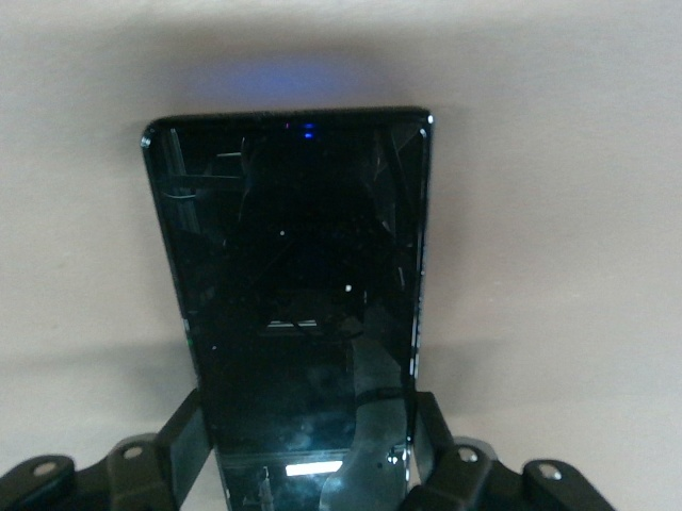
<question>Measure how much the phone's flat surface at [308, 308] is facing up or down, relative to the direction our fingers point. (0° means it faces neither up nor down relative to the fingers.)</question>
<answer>18° down</answer>
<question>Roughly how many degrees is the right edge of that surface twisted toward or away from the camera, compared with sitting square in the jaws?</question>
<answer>2° away from the camera</answer>
